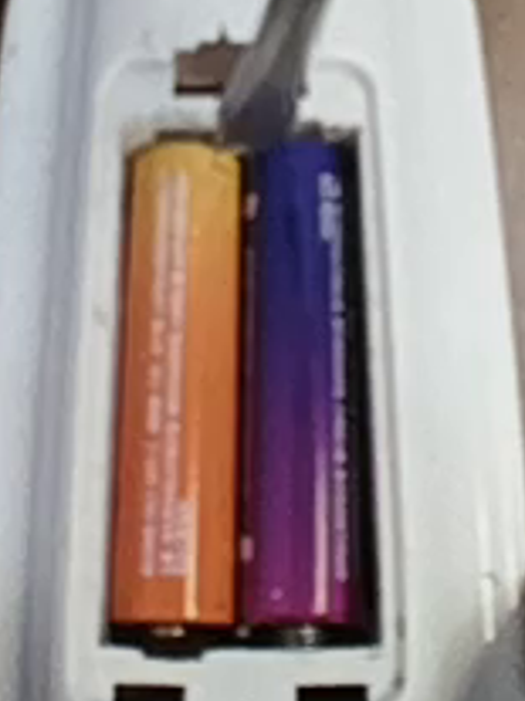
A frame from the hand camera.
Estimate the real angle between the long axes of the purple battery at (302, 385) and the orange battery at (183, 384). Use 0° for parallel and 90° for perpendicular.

2°

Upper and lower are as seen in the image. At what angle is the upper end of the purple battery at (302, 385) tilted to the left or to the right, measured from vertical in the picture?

2° to the right

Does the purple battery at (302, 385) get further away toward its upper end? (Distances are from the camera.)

Yep

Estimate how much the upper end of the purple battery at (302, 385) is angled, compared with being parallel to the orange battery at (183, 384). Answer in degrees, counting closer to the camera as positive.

0

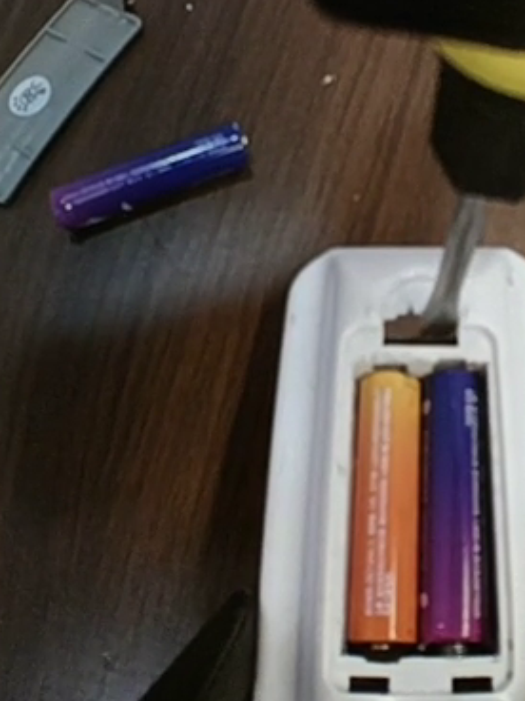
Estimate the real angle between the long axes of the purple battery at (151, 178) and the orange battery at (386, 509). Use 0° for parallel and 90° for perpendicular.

64°

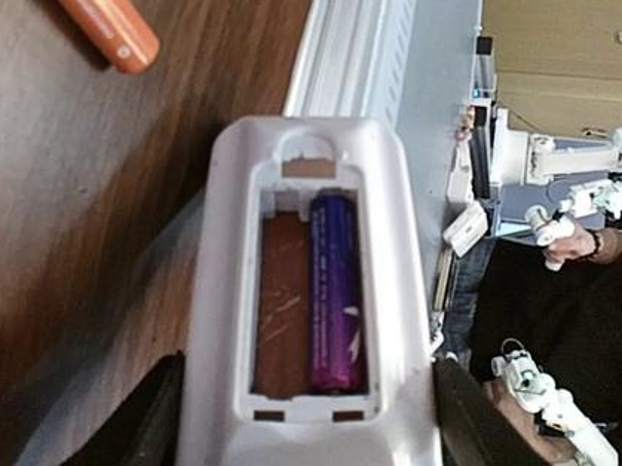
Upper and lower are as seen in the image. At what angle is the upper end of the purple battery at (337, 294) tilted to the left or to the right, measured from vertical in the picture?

0°

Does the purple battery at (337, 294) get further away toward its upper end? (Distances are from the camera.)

Yep

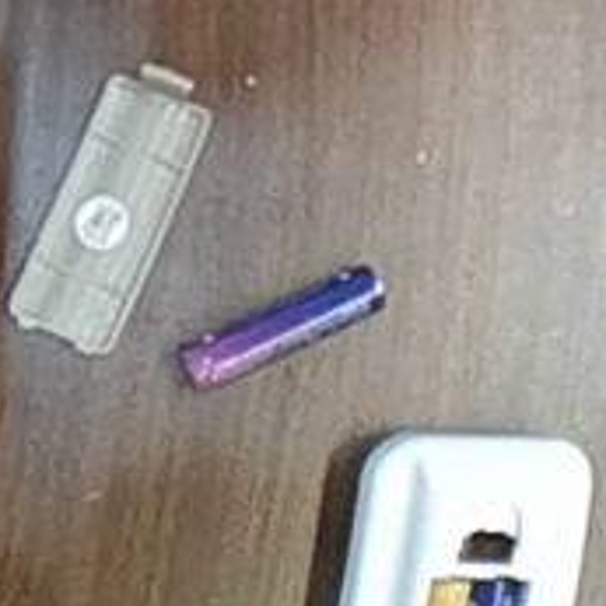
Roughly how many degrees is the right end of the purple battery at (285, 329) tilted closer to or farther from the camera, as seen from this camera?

11° farther from the camera

